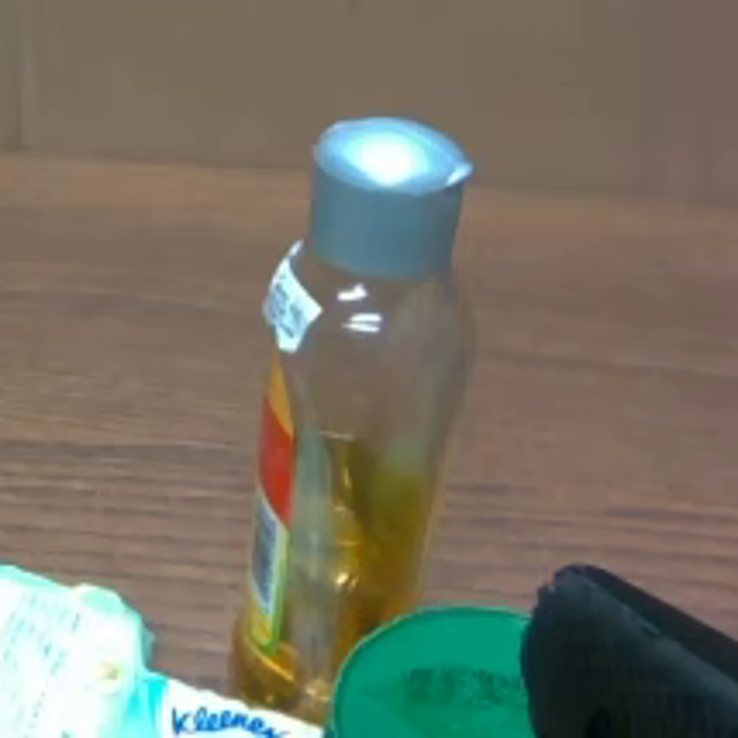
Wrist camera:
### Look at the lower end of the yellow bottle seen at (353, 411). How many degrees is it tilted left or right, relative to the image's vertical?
8 degrees left.

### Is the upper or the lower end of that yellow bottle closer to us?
The upper end.

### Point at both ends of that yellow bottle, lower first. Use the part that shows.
(311, 719) and (392, 120)

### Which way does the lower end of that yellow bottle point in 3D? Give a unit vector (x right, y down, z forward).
[-0.14, 0.91, 0.40]

